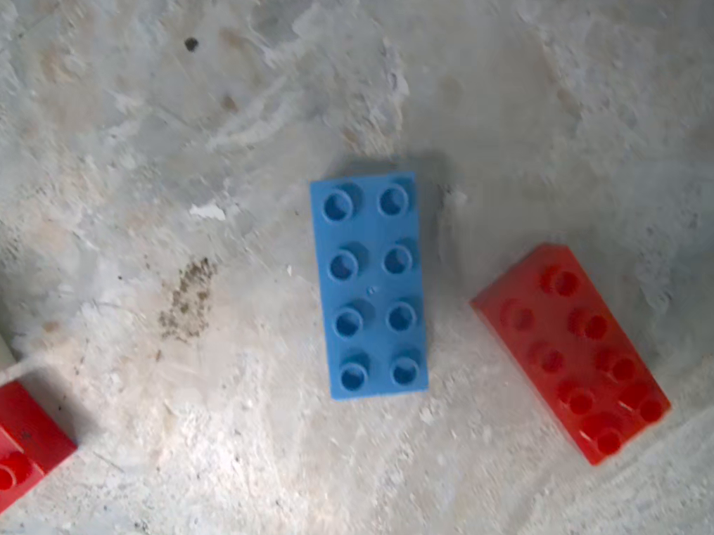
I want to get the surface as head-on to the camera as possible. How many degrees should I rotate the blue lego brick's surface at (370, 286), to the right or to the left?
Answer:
Turn it left by 5 degrees
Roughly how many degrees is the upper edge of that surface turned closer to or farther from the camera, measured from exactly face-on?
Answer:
Closer by 5 degrees
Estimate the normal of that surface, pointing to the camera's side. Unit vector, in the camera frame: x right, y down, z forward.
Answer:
x=0.06, y=0.06, z=-1.00
